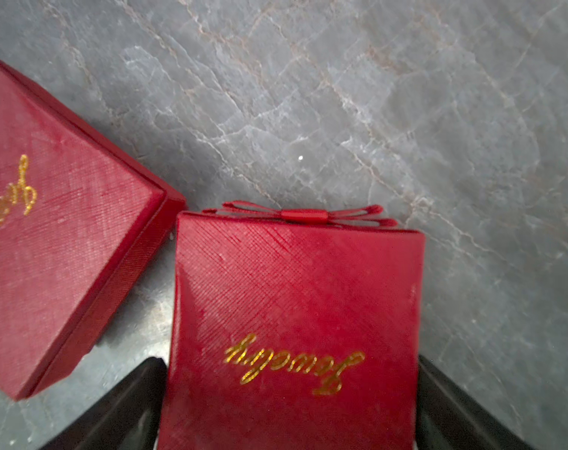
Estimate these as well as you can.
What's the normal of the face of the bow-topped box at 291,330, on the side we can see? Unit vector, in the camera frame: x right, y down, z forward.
[0.01, -0.06, -1.00]
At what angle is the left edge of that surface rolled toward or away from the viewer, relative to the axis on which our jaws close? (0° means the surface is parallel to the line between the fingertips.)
1° toward the viewer.
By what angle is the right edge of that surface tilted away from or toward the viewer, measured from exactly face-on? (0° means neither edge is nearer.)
2° away from the viewer.
